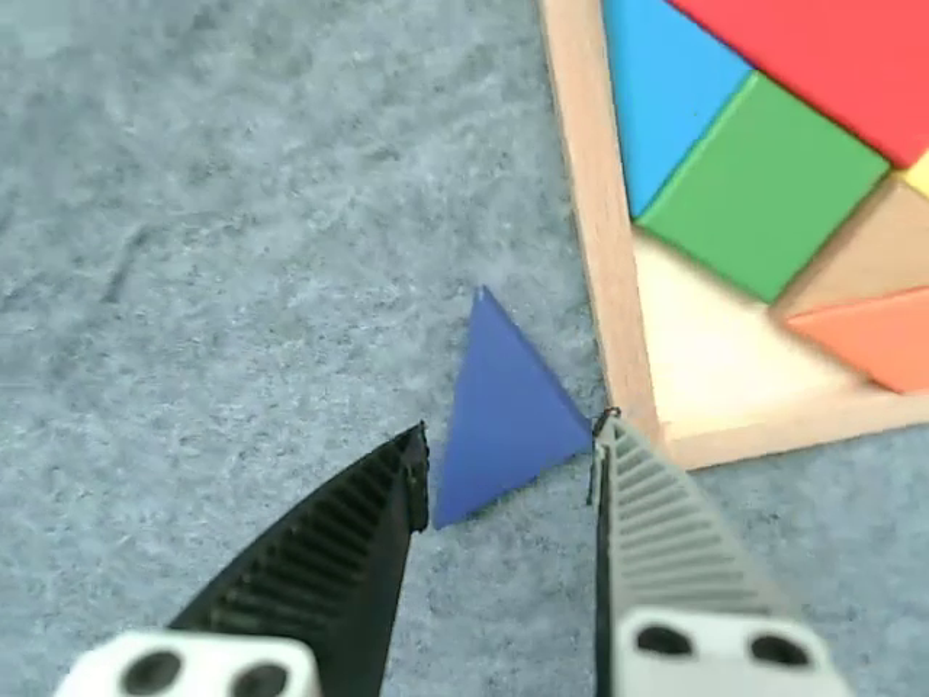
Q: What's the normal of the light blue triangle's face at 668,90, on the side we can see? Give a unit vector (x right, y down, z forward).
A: (-0.05, 0.38, -0.93)
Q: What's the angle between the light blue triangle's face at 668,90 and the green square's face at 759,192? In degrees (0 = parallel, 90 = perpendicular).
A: 1°.
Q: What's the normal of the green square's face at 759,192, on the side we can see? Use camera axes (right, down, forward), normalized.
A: (-0.03, 0.38, -0.92)
